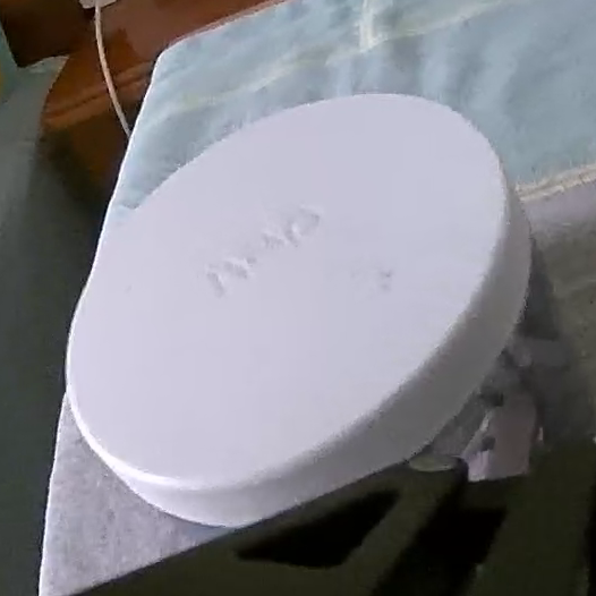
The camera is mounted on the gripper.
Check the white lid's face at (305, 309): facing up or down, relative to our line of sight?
up
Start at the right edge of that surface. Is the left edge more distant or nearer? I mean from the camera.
more distant
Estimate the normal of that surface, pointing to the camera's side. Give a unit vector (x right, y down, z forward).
x=-0.43, y=-0.65, z=-0.63
